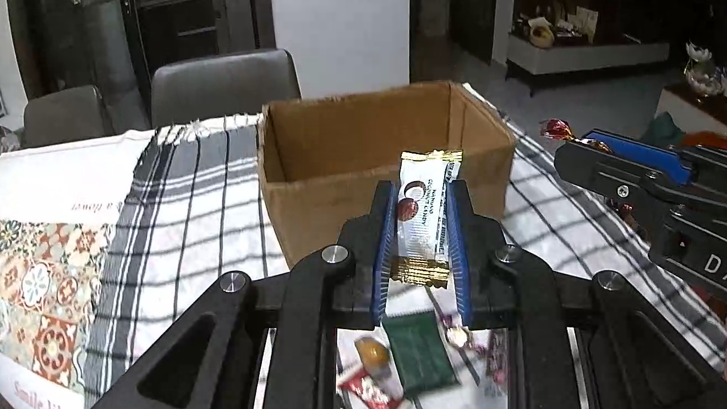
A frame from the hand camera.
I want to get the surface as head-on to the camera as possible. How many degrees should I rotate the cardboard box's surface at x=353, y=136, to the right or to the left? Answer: turn it left by 11°
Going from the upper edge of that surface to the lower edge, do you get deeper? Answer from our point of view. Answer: yes
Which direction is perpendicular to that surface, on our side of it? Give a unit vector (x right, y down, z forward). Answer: x=0.20, y=0.67, z=-0.71
